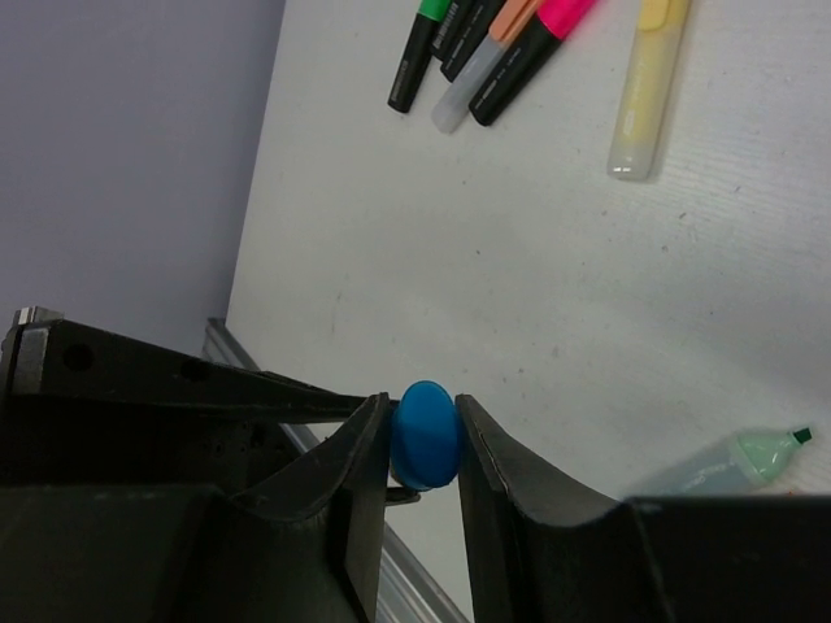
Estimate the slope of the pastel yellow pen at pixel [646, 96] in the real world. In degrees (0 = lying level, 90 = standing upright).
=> 4 degrees
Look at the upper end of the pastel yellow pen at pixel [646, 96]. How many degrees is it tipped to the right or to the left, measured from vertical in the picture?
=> right by 12 degrees
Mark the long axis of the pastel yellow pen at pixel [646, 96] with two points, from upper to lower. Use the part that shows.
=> [667, 0] and [627, 179]
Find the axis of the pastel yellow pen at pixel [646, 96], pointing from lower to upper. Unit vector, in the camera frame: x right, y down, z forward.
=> (0.14, -0.97, -0.22)
